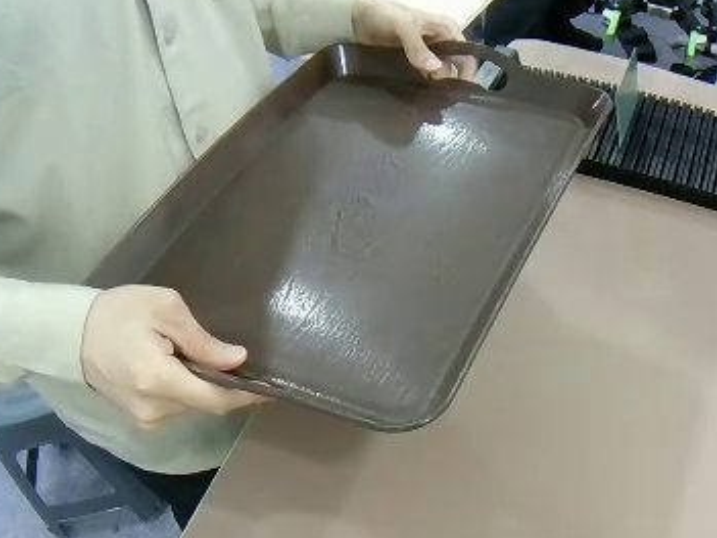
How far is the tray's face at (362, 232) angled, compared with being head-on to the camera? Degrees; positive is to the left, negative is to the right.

12

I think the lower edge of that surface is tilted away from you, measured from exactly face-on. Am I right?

No

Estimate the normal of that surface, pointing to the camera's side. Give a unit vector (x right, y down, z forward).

x=-0.14, y=-0.71, z=-0.69

